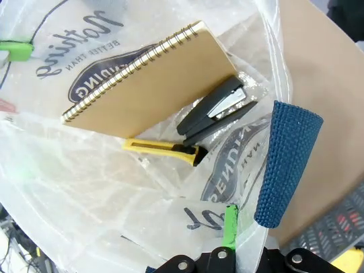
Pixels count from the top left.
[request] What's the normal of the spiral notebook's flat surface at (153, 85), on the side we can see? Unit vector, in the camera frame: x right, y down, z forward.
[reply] (0.32, 0.90, -0.30)
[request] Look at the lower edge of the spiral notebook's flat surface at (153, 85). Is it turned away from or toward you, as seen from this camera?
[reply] away
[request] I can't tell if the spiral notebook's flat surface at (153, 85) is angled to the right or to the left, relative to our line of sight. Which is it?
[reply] right
